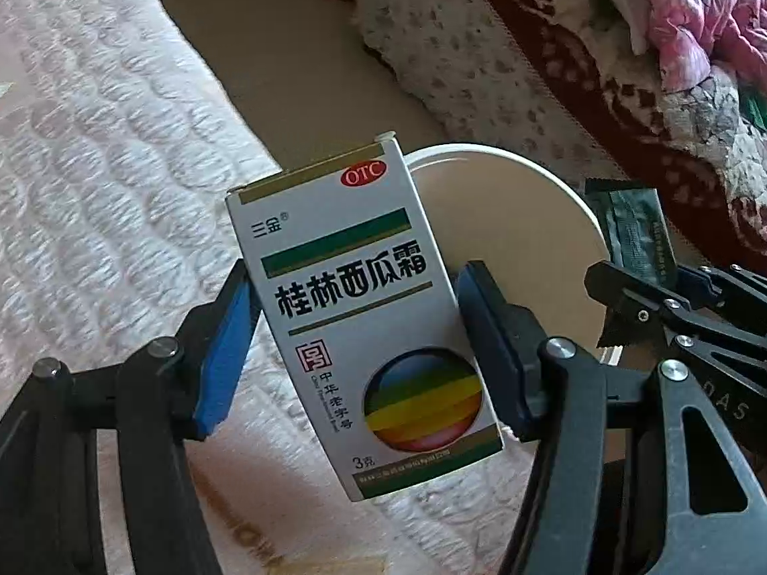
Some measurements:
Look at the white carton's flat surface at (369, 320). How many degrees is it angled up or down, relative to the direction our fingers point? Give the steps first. Normal (right, down, forward): x=0.09, y=0.06, z=-0.99
Fingers: x=-0.07, y=-0.54, z=0.84
Result: Up by 29 deg
